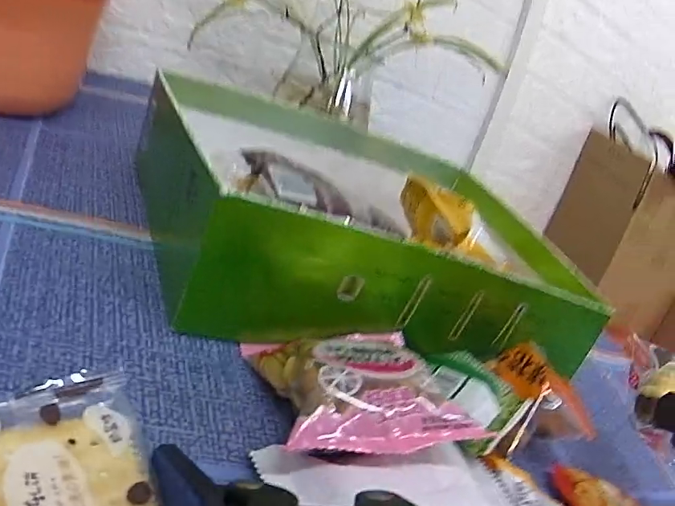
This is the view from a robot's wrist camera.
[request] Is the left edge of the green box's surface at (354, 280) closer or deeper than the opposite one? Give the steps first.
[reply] Normal (right, down, forward): (0.32, 0.53, -0.79)
Result: Closer.
